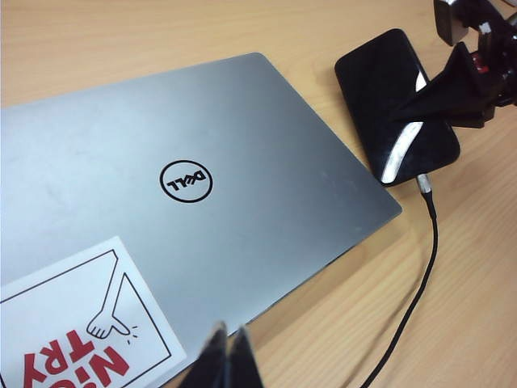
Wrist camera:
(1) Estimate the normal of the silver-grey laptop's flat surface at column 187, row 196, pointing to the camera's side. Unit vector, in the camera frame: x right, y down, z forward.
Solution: x=0.28, y=-0.54, z=-0.80
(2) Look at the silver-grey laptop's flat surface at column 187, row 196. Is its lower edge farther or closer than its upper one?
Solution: closer
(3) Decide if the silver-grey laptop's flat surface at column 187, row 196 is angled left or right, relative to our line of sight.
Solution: right
